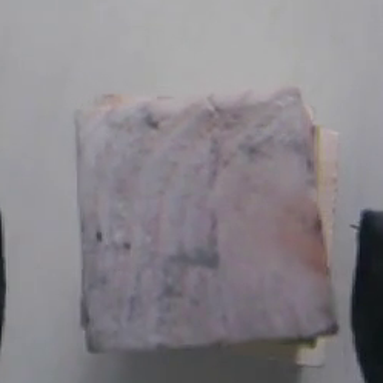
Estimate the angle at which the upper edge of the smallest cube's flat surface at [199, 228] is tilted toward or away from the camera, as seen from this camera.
2° away

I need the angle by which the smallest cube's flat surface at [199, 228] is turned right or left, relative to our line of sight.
3° left

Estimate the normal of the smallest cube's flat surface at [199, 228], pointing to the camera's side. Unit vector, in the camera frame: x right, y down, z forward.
x=-0.06, y=-0.09, z=-0.99

